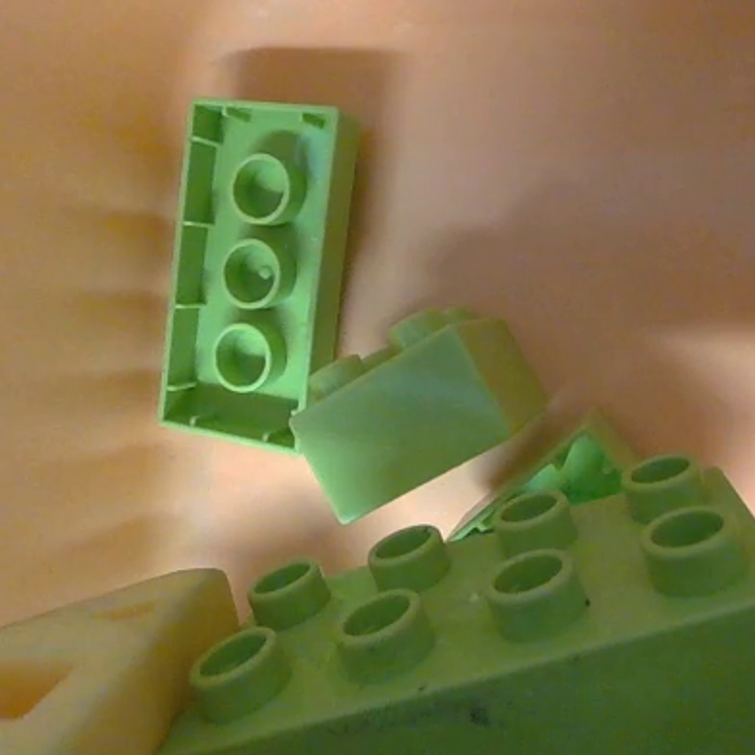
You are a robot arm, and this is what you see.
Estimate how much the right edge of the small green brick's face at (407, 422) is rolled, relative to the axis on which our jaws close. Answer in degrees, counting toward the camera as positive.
14
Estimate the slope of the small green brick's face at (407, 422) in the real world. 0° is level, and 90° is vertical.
2 deg
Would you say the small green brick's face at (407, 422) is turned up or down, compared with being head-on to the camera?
down
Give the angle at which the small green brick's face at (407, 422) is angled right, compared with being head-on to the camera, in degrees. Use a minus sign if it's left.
-20
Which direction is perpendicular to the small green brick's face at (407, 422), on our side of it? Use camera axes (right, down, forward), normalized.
x=-0.37, y=0.12, z=-0.92
